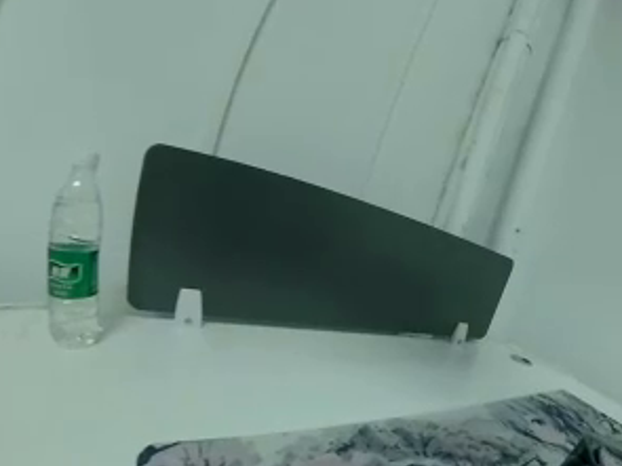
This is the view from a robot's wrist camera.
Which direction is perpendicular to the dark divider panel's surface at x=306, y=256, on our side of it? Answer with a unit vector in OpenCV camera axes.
(0.27, 0.18, -0.95)
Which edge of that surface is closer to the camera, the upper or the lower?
upper
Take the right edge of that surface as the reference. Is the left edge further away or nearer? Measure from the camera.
nearer
